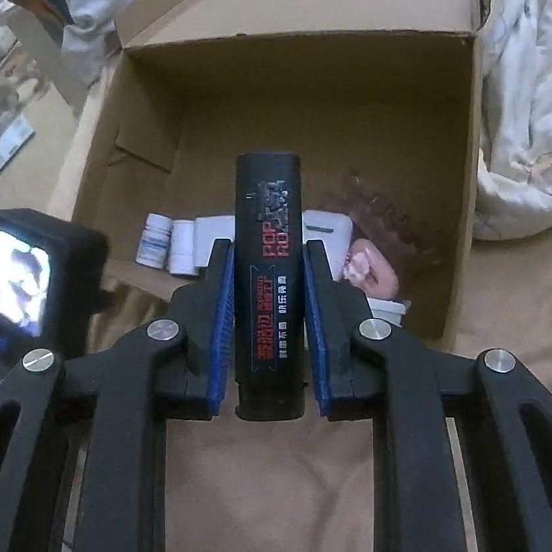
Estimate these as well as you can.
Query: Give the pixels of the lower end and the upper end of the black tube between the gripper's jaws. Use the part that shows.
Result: <270, 420> and <268, 153>
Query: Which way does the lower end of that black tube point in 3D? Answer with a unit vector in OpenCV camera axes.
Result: (0.01, 1.00, 0.00)
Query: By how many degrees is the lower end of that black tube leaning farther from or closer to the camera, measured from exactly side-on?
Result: farther from the camera by 2 deg
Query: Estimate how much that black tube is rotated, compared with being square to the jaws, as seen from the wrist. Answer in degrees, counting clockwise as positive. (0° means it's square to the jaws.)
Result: -1
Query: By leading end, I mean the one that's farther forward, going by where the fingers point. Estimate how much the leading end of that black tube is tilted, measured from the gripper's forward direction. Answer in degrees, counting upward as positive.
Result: 57
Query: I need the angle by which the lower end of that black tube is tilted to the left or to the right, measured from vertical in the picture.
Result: 0 deg
